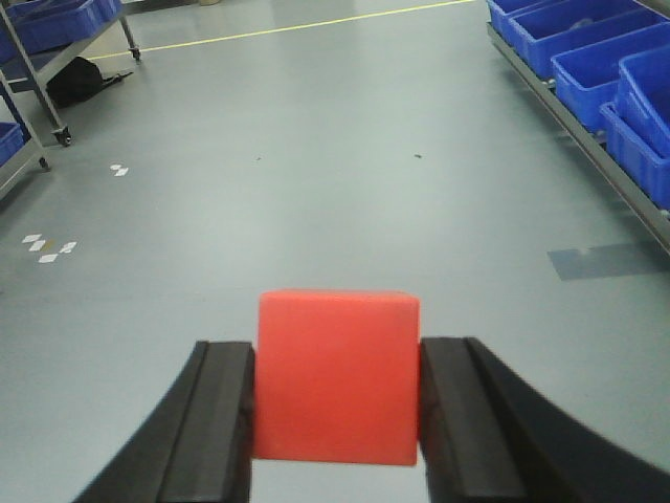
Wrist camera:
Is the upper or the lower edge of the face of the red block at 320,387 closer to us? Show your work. Normal (right, down, forward): [0.02, 0.09, -1.00]
Result: upper
